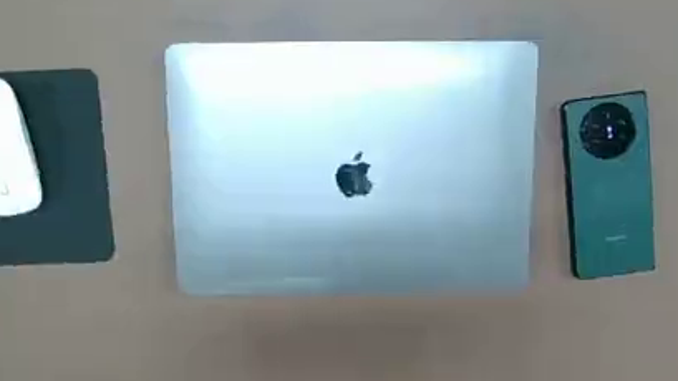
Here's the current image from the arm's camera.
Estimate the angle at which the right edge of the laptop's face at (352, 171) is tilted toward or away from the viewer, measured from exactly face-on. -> away by 2°
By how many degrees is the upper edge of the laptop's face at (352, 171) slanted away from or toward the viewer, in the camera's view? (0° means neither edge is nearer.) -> toward by 5°
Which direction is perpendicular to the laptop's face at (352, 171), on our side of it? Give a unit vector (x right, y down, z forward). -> [0.02, 0.12, -0.99]
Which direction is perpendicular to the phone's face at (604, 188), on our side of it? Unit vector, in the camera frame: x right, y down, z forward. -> [0.02, 0.13, -0.99]
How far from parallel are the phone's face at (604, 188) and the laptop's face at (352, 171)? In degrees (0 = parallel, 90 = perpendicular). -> 1°
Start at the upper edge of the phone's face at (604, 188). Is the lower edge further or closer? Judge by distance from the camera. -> further
